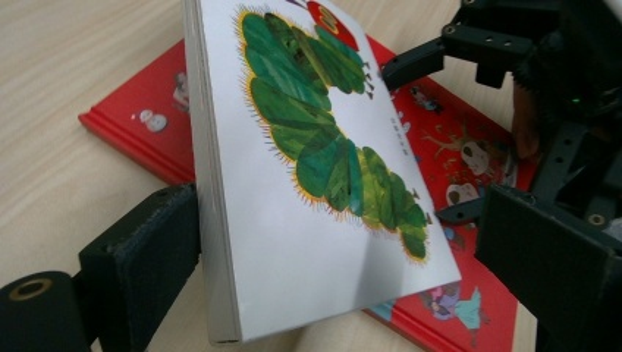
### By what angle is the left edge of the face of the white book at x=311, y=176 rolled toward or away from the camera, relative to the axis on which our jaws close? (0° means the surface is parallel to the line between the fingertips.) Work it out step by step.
Normal (right, down, forward): [0.63, -0.41, -0.66]
Line between the fingertips: [1.00, 0.00, 0.00]
Result: toward by 39°

